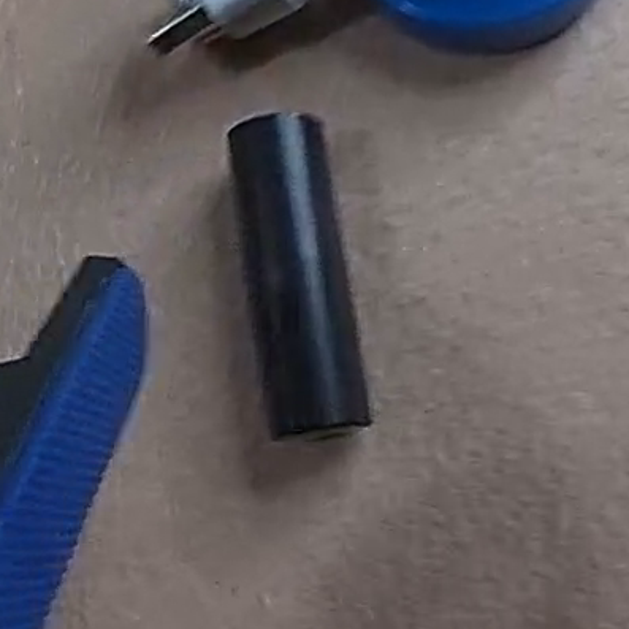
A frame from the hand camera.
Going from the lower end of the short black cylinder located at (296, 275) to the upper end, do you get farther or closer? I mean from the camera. Farther
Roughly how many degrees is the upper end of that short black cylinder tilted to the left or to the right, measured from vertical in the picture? Left by 7°
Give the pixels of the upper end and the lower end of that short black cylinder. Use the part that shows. (277, 113) and (317, 436)
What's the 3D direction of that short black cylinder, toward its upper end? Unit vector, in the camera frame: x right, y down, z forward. (-0.12, -0.98, 0.14)
